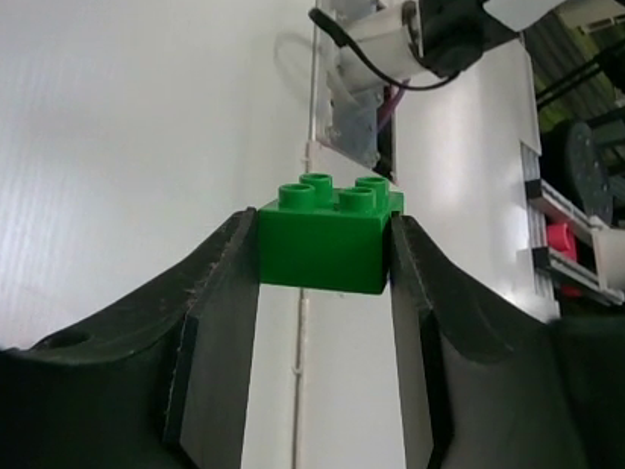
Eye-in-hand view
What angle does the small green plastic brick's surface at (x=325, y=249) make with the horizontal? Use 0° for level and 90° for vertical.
70°.
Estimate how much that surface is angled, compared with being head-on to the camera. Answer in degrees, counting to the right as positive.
-14
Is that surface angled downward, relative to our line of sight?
Yes.
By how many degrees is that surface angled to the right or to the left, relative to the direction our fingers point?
Left by 14°.
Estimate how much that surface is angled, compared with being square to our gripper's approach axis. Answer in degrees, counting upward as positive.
39
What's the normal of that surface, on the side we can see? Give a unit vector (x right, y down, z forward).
[-0.25, 0.32, -0.92]
